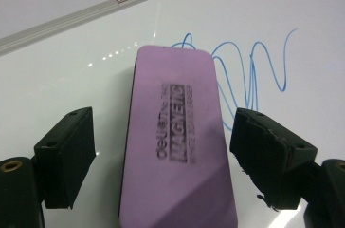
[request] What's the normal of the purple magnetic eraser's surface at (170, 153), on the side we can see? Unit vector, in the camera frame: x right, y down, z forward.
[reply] x=0.18, y=-0.46, z=-0.87
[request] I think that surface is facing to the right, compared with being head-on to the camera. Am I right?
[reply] Yes
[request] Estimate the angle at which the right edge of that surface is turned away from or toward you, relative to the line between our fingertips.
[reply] Away from me by 3°
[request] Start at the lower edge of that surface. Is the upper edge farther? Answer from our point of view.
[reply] Yes
